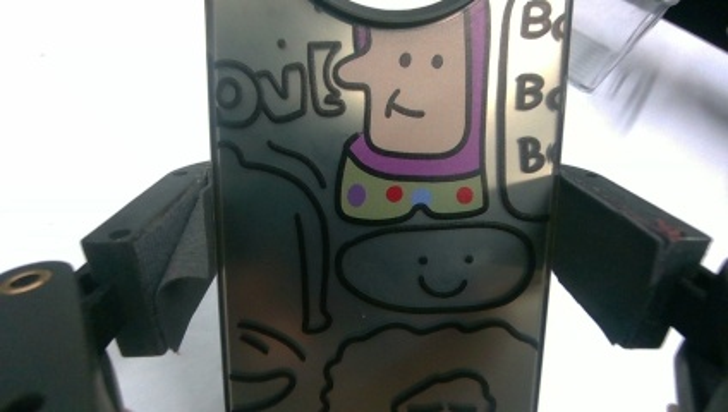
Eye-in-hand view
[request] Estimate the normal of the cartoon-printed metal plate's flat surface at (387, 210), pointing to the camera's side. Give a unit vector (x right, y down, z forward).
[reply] x=0.06, y=0.14, z=-0.99
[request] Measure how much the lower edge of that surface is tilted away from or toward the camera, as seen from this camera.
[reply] 9 deg away
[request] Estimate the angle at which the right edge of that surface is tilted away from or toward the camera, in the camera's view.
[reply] 7 deg away
